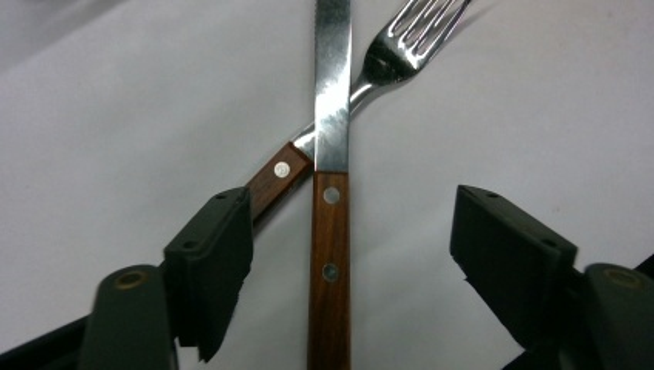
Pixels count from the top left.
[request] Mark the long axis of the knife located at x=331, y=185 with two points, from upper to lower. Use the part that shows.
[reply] x=333, y=0 and x=329, y=369
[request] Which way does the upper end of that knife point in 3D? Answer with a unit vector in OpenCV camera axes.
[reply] (0.01, -0.98, 0.19)
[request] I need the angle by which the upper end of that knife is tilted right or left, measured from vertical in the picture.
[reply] Right by 1°.
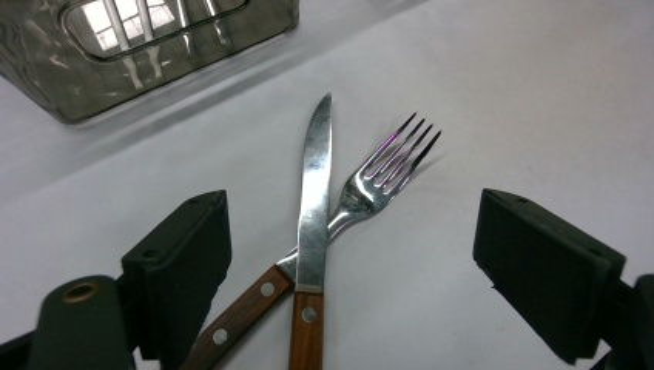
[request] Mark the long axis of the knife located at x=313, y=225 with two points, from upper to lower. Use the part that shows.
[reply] x=321, y=94 and x=304, y=369
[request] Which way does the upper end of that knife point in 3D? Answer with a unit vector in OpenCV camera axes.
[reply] (0.04, -0.90, 0.43)
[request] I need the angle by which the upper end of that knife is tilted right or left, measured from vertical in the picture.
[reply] Right by 4°.
